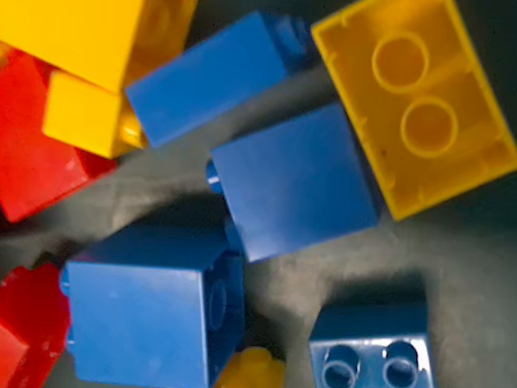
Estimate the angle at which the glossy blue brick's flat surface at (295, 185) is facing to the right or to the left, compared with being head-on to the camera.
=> 11 deg to the left
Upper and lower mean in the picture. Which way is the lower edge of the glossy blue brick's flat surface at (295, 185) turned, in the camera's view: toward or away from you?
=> away from me
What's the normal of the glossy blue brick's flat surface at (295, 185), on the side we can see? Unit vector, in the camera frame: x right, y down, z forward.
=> [-0.25, 0.26, -0.93]
